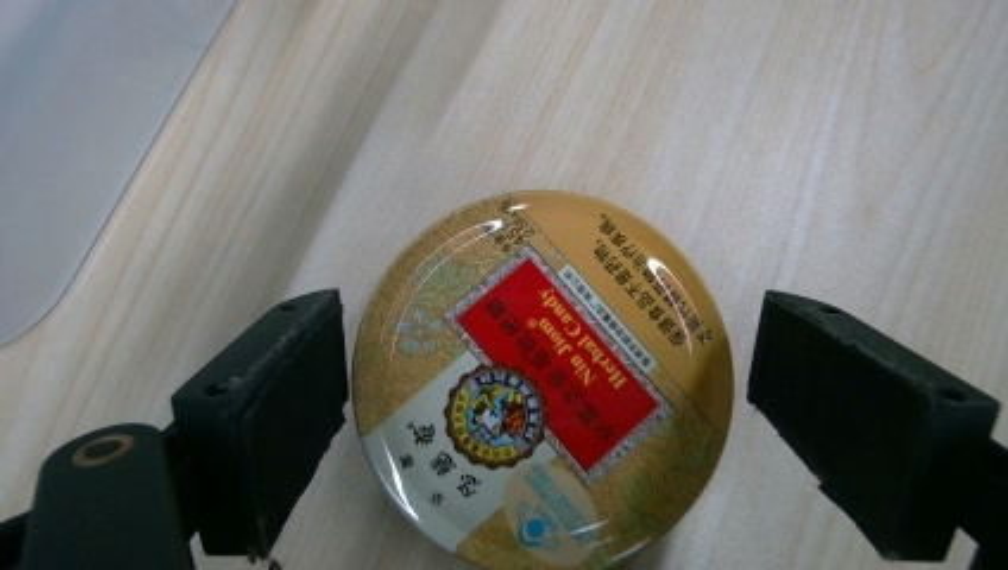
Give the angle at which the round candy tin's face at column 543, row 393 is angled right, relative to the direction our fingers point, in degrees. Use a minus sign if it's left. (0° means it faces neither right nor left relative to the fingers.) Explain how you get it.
Normal (right, down, forward): [0.03, -0.15, -0.99]
Fingers: [0.00, -0.30, 0.95]
Result: 2

